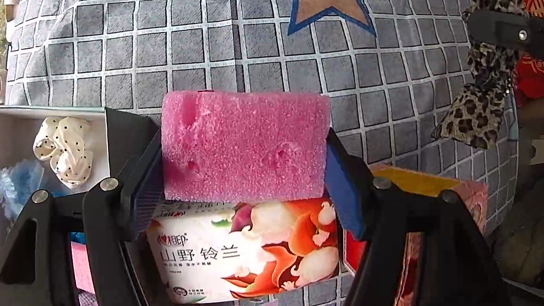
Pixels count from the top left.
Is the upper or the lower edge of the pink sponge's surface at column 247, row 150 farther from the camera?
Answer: Lower.
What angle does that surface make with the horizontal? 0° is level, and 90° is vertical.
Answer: 6 degrees.
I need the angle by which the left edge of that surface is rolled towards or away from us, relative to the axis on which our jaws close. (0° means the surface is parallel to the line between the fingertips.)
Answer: Towards by 4 degrees.
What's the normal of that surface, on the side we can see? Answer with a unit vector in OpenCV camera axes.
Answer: x=0.19, y=0.22, z=-0.96
